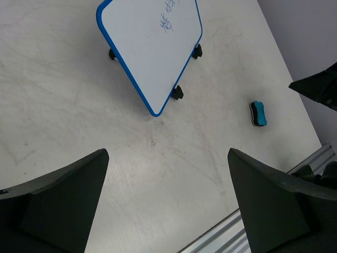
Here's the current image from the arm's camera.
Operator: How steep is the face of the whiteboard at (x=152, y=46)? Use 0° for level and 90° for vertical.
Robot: 38 deg
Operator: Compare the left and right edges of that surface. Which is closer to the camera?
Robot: left
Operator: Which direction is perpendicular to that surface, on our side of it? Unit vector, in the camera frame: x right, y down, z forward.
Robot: [0.86, 0.12, -0.49]
